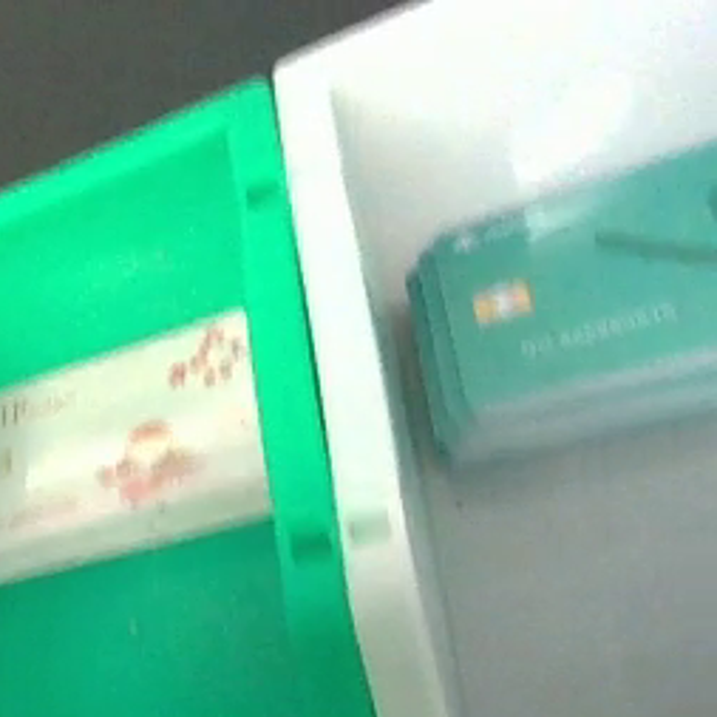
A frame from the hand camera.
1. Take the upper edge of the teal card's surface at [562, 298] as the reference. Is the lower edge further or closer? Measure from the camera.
closer
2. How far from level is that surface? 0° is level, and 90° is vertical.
2 deg
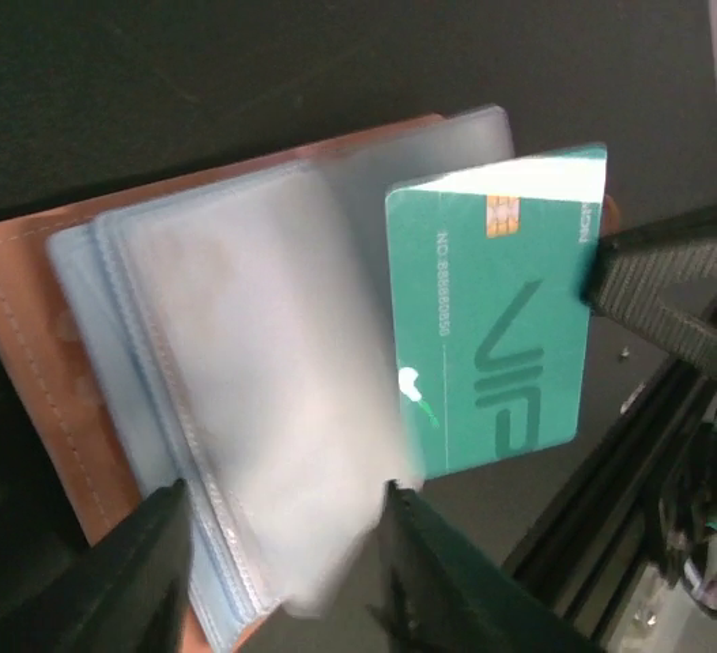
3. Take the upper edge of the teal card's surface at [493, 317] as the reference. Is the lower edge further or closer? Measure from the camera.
further
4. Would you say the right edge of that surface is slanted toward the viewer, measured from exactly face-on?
no
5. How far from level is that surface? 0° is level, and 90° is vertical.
41 deg
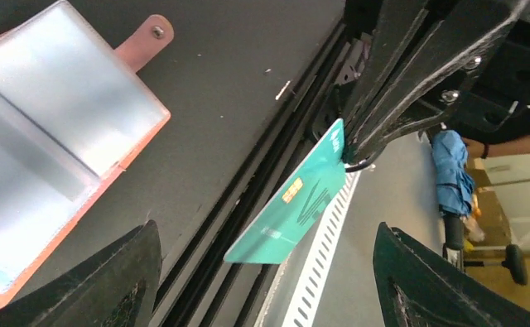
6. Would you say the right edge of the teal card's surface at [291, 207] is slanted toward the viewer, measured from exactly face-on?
no
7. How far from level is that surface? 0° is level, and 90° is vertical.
48 deg
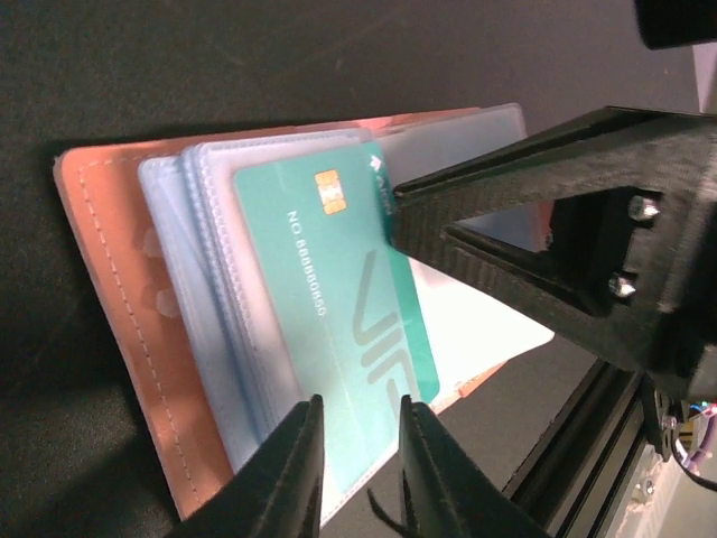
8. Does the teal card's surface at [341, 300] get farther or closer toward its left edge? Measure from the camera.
closer
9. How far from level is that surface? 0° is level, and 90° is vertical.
2 deg
